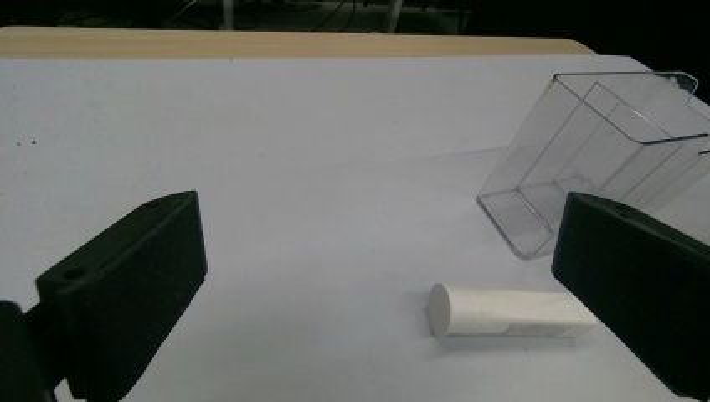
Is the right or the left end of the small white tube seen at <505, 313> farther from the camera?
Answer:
the right end
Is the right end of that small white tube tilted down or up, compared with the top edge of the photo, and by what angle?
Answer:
2 deg down
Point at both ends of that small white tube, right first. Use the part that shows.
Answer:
<596, 317> and <427, 310>
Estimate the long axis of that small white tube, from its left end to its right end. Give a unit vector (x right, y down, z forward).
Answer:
(0.95, 0.12, 0.27)
